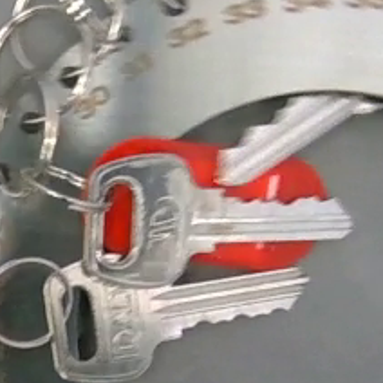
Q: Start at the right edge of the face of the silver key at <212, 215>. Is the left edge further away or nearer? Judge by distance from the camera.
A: nearer
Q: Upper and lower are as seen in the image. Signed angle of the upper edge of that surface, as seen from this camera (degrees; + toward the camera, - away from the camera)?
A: -4
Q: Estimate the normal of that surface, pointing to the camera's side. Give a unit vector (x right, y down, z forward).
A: (0.47, -0.09, -0.88)
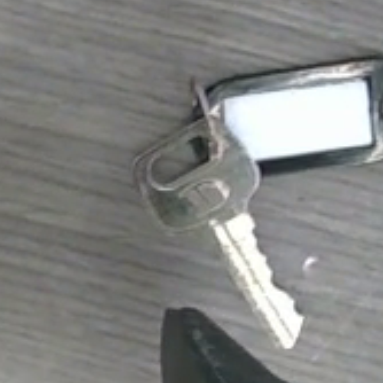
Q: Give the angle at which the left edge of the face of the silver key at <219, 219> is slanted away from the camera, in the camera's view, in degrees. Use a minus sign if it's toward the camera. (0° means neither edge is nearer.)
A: 2
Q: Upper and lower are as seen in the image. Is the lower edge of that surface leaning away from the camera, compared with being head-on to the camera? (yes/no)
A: yes
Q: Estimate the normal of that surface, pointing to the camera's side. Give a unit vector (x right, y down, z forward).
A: (-0.07, 0.25, -0.97)
